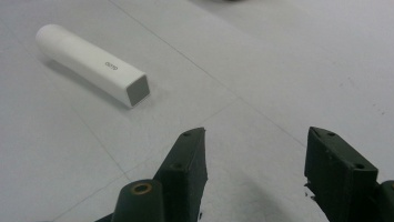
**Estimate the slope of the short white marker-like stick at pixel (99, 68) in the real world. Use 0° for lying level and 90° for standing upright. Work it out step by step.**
Ends: left (37, 32); right (147, 96)
Axis, right to left (right, down, forward): x=-0.80, y=-0.46, z=0.39
Up: x=-0.04, y=-0.67, z=-0.74
Result: 3°

